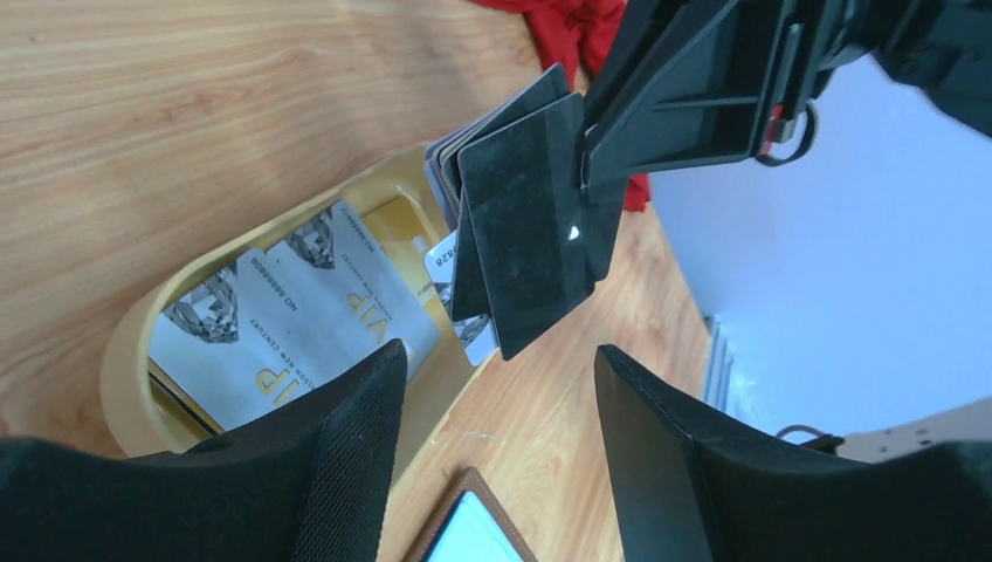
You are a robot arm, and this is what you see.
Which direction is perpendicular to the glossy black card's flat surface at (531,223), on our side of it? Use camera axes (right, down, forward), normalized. x=0.66, y=0.34, z=-0.68
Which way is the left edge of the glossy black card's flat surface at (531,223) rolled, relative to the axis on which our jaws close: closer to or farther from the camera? Closer.
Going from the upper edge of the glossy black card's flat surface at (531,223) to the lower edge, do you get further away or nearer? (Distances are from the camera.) Further away.
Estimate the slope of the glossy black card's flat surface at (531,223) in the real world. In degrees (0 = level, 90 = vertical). 36°.
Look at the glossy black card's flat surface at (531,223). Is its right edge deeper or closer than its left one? Deeper.
